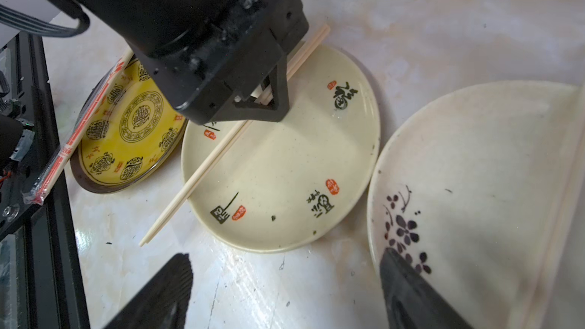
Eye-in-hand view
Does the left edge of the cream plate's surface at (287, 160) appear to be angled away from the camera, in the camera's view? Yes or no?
yes
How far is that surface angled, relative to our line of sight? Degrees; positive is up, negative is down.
19
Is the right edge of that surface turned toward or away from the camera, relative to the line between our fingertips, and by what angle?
20 degrees toward
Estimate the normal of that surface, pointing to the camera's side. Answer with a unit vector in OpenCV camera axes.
(-0.31, -0.30, -0.90)
